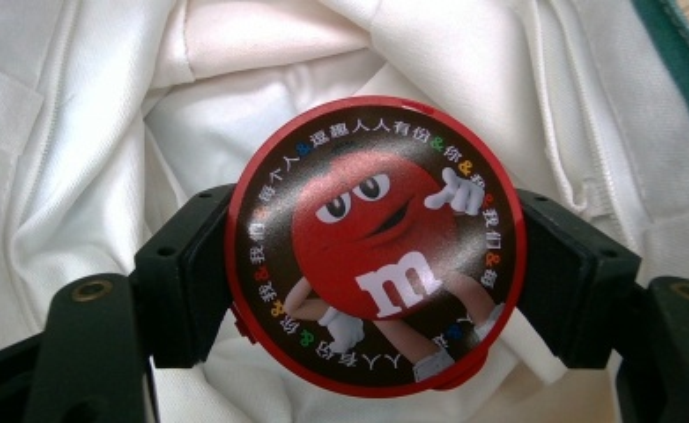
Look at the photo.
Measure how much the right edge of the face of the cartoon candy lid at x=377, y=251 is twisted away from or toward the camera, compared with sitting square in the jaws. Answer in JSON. {"direction": "none", "degrees": 0}
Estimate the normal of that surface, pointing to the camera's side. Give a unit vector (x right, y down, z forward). (0.00, -0.08, -1.00)
